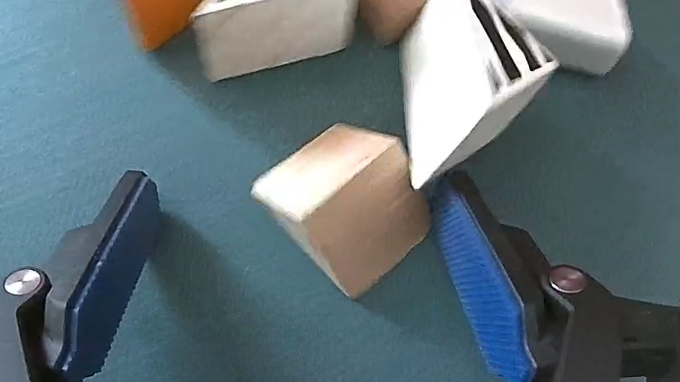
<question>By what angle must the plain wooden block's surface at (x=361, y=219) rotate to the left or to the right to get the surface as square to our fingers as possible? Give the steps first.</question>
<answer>Normal (right, down, forward): (0.53, 0.31, -0.79)
Fingers: (-0.08, -0.52, 0.85)
Result: turn it left by 28 degrees</answer>
